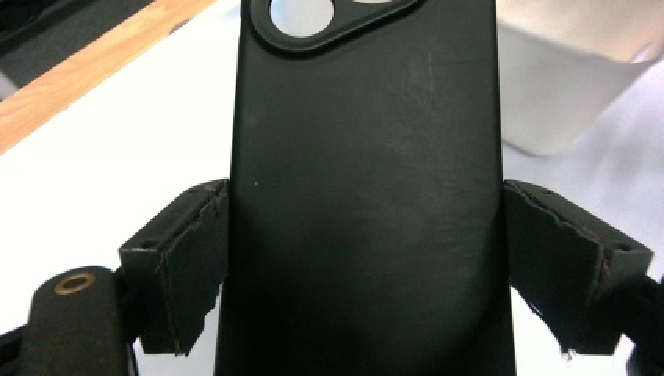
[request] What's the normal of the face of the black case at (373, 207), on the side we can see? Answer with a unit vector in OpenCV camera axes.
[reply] (-0.06, -0.13, -0.99)
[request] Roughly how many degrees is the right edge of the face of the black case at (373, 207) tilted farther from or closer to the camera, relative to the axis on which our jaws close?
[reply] Closer by 3°.
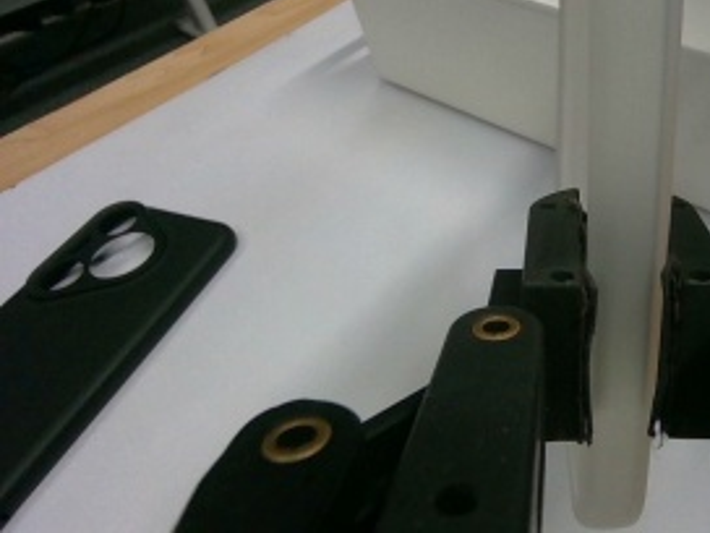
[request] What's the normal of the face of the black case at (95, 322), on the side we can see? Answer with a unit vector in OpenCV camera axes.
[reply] (-0.24, -0.61, -0.75)
